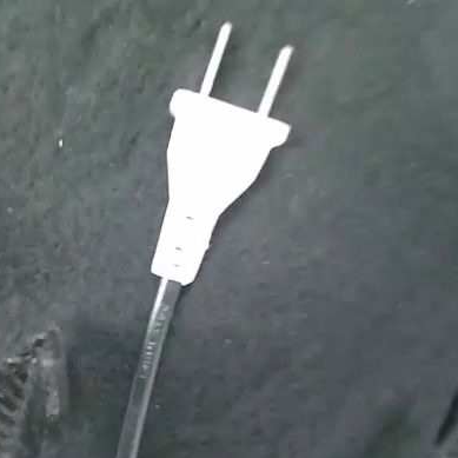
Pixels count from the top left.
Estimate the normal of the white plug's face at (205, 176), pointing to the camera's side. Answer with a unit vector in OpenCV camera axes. [0.26, 0.12, -0.96]
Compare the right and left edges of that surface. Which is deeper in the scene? The right edge
